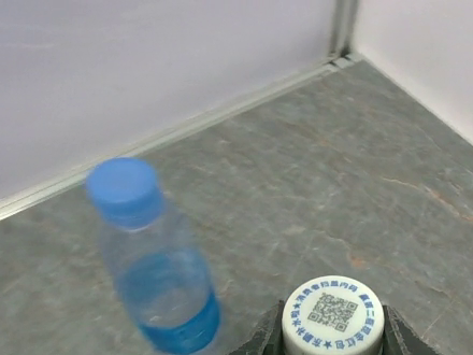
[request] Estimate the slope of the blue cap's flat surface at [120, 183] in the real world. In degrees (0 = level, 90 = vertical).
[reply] 4 degrees
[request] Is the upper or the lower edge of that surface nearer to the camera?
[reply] lower
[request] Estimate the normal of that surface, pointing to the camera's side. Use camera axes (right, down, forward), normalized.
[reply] [0.03, -0.66, -0.75]
